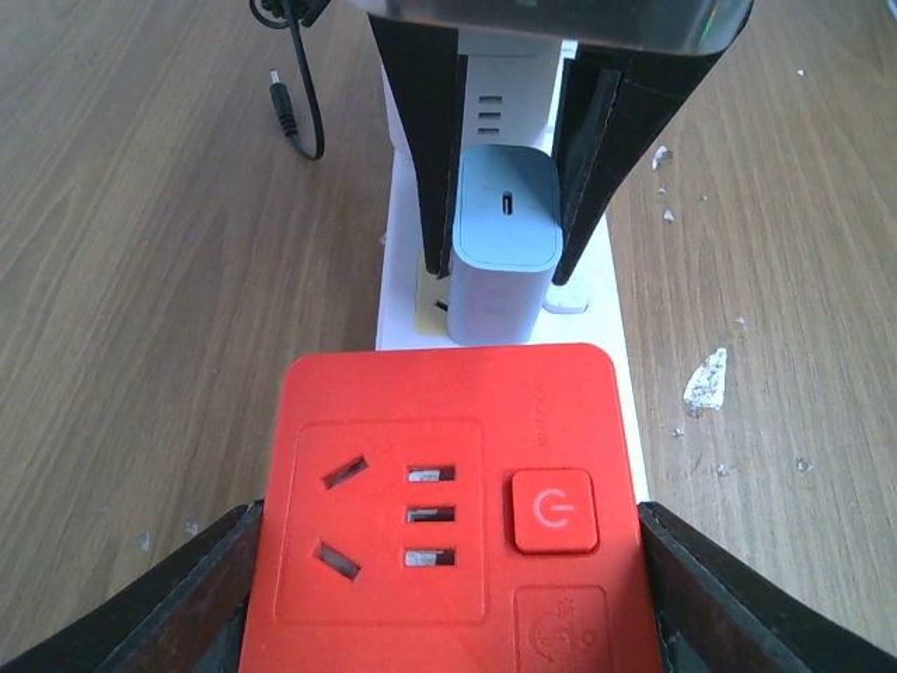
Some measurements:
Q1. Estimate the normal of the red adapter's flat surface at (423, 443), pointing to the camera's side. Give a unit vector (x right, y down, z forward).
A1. [-0.06, -0.47, -0.88]

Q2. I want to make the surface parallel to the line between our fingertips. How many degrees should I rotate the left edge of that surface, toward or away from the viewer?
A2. turn it toward the viewer by 3 deg

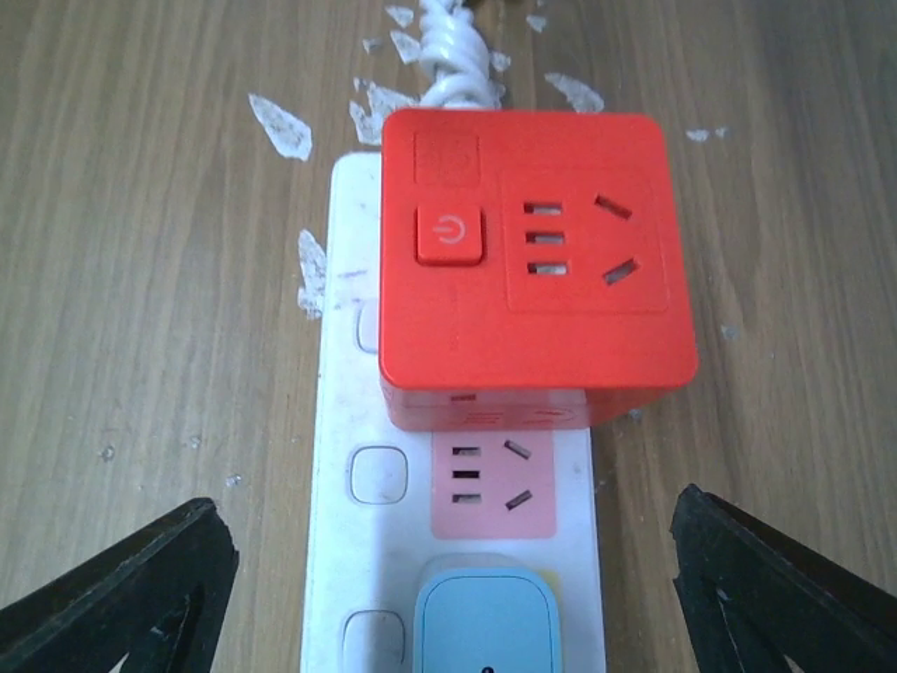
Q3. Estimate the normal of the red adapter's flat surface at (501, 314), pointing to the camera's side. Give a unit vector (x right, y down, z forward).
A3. [0.07, -0.27, -0.96]

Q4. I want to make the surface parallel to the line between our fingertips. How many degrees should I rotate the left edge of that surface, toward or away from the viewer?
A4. turn it away from the viewer by 4 deg

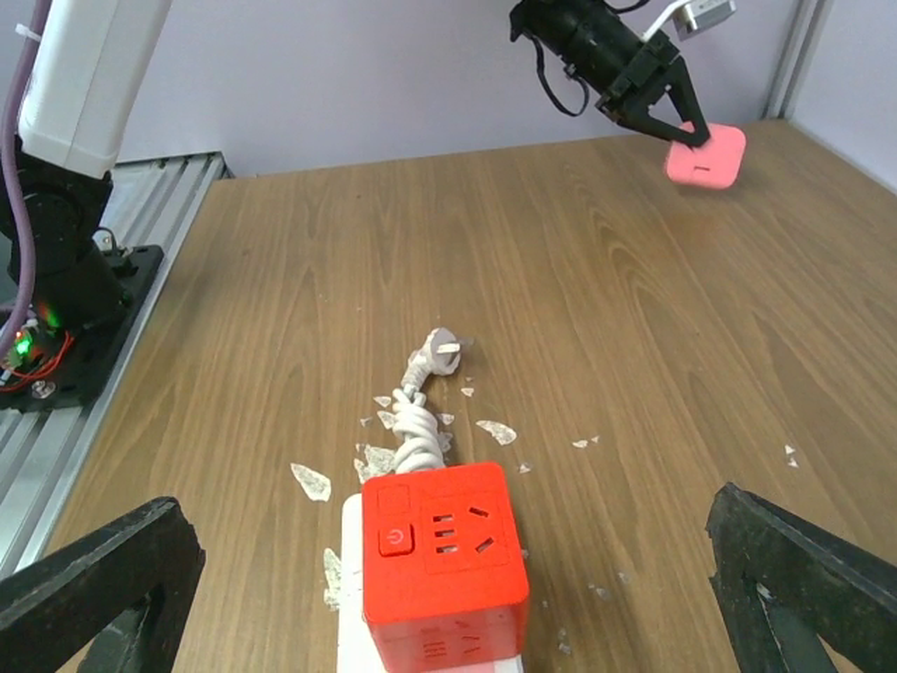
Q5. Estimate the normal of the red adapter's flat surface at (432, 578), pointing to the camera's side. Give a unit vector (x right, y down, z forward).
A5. [-0.05, -0.72, -0.69]

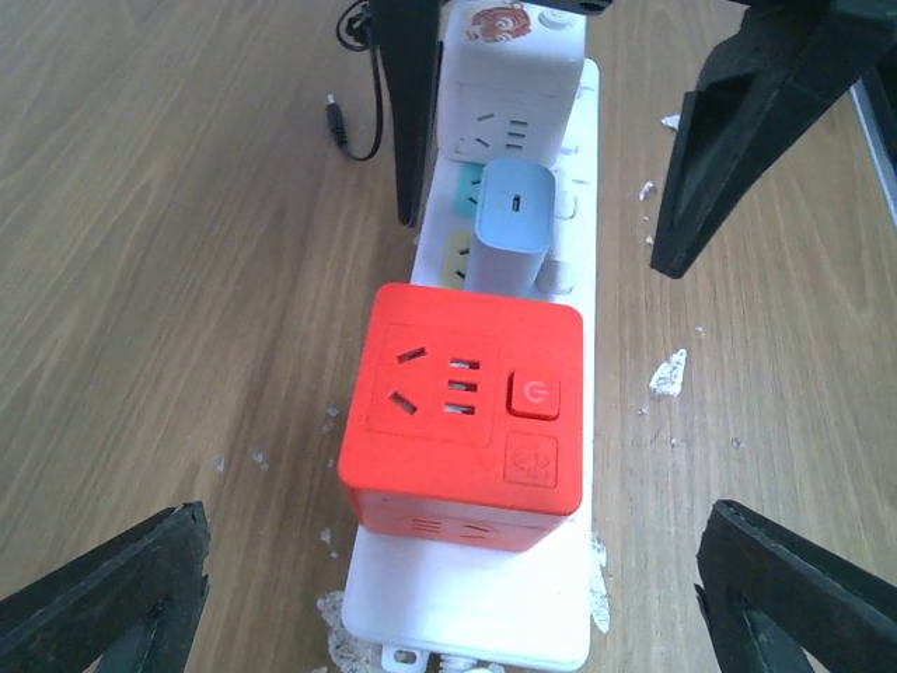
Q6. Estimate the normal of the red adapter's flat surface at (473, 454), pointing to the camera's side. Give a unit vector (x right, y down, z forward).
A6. [0.06, -0.50, -0.87]

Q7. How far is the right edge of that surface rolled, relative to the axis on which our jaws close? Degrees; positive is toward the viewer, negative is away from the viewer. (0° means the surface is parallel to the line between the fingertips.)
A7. -4

